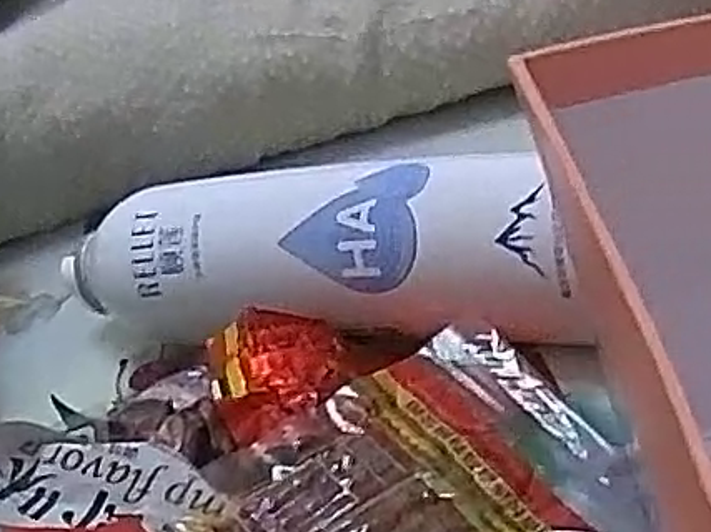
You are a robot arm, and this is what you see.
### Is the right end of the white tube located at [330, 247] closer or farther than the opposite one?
closer

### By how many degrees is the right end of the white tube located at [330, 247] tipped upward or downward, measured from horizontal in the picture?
upward by 4 deg

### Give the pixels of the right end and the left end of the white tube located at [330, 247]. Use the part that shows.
[587, 241] and [72, 273]

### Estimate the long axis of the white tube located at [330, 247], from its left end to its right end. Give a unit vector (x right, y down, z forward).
[0.88, -0.08, -0.46]

